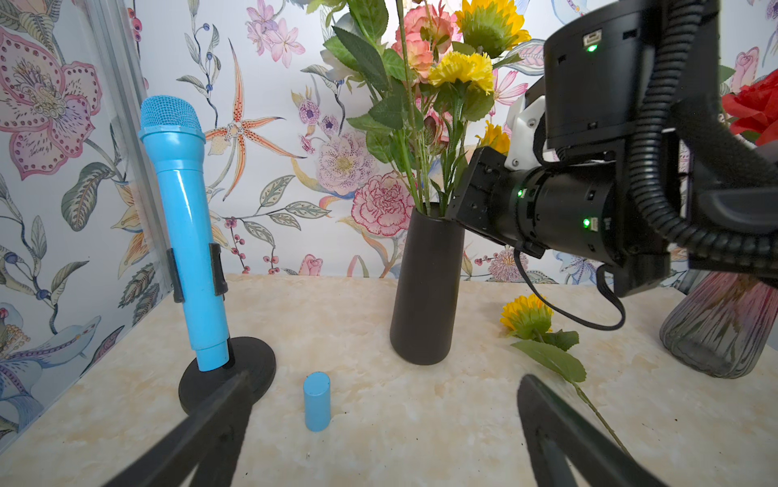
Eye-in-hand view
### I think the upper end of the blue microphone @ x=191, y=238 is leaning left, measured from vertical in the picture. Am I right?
Yes.

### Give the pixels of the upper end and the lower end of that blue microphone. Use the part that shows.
x=166, y=95 and x=215, y=368

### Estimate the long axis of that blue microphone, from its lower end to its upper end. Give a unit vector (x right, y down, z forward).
(-0.14, -0.99, -0.09)

